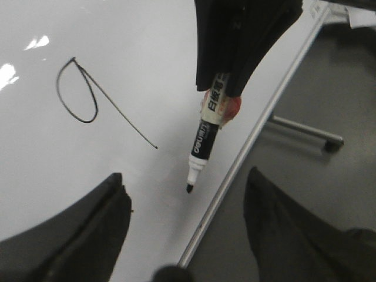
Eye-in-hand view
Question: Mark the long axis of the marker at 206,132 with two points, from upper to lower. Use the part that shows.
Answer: 225,72 and 188,192

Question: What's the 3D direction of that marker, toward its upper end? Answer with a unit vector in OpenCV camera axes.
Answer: (0.26, -0.90, -0.35)

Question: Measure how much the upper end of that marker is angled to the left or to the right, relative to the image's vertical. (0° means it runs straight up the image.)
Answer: 17° right

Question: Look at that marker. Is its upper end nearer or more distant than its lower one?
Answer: Nearer

